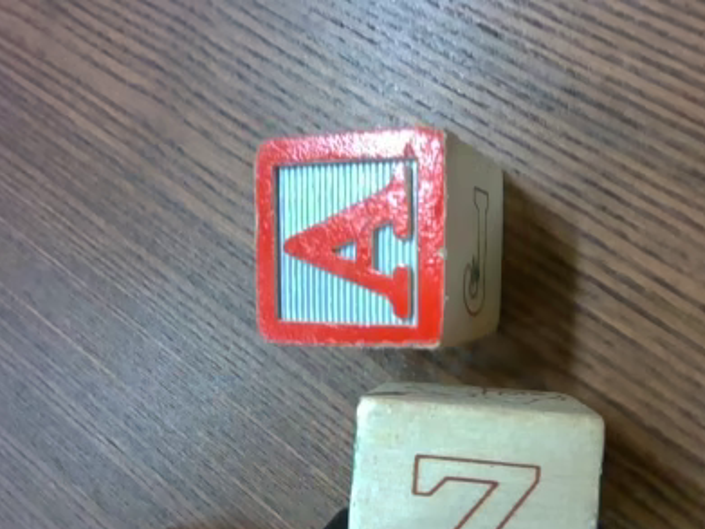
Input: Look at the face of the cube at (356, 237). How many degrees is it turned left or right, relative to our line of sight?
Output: 29° left.
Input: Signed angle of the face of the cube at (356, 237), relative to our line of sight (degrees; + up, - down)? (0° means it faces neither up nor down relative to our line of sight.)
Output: 3
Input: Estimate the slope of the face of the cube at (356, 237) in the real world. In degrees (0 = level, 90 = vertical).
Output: 0°.
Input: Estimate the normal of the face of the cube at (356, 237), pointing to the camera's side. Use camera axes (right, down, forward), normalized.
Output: [-0.49, -0.01, -0.87]
